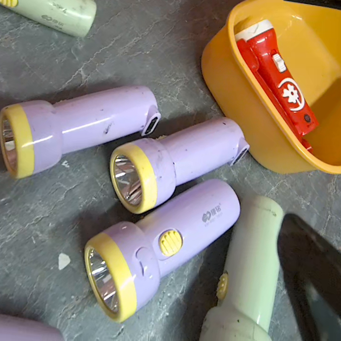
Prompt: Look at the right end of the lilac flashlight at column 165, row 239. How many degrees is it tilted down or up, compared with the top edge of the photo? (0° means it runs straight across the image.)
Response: Up by 36°

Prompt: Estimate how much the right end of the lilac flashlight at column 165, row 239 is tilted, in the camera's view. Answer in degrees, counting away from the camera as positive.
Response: 34

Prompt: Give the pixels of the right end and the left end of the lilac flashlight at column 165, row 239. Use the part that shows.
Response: column 233, row 190 and column 93, row 292

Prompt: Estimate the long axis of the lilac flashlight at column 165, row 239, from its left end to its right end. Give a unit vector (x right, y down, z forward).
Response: x=0.70, y=-0.37, z=0.62

